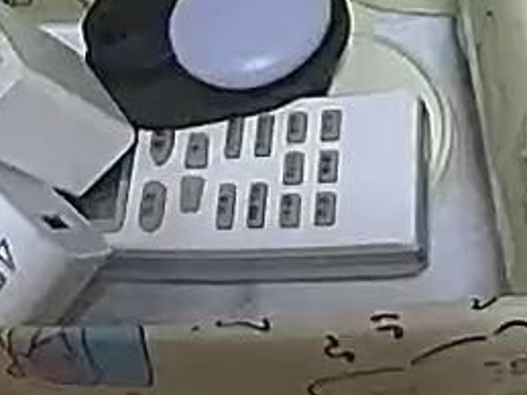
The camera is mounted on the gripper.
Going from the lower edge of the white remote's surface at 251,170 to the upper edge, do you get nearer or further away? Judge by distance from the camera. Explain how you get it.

Normal (right, down, forward): x=-0.32, y=-0.38, z=-0.87
Result: Further away

